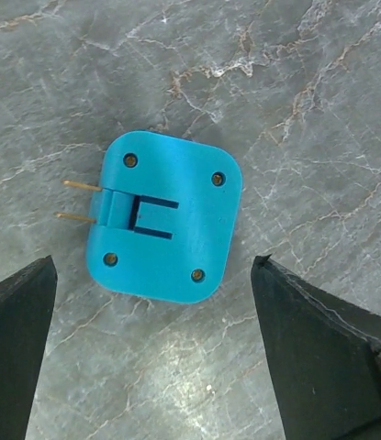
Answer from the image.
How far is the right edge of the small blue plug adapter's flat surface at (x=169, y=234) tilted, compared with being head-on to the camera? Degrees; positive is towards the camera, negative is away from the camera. -8
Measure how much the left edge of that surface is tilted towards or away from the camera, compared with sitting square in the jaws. towards by 6 degrees
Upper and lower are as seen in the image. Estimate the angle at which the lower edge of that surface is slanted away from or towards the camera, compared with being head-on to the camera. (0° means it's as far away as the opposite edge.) away by 6 degrees
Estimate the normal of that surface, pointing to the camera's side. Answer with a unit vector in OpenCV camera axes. (0.19, 0.06, -0.98)
